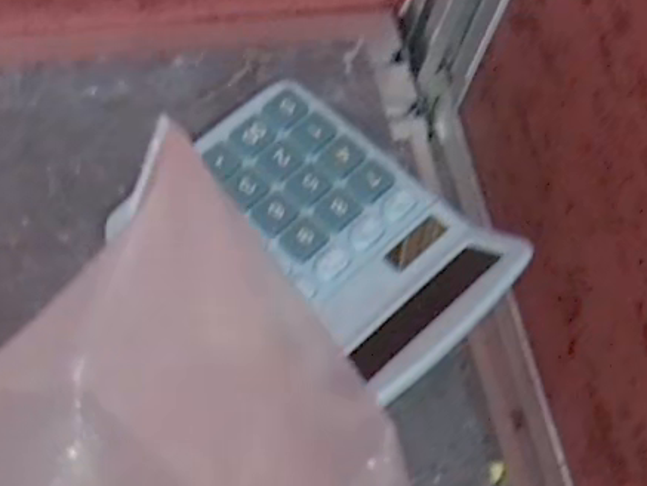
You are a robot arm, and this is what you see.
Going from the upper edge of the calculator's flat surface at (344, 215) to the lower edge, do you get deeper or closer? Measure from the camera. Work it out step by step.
Normal (right, down, forward): [0.13, -0.71, -0.69]
Result: Closer.
